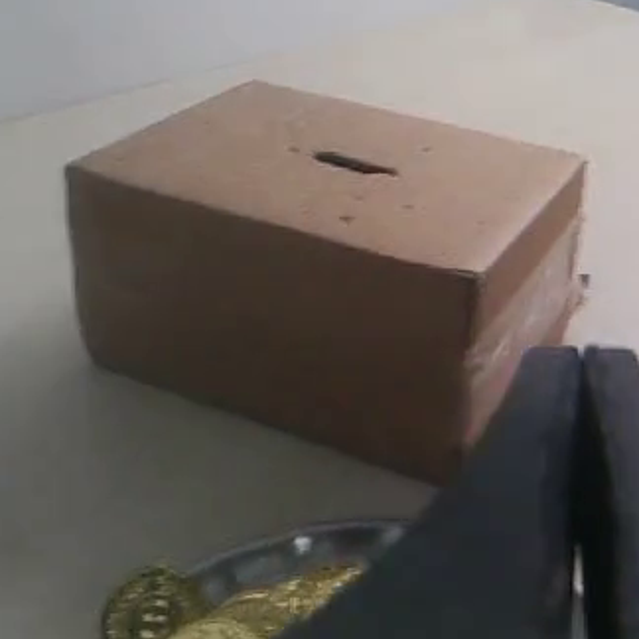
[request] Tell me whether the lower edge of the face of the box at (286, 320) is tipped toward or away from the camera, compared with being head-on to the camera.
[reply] Away
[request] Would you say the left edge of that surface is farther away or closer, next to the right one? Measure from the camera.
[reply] Farther away
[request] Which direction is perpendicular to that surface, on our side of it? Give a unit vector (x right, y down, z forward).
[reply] x=-0.54, y=0.49, z=-0.69
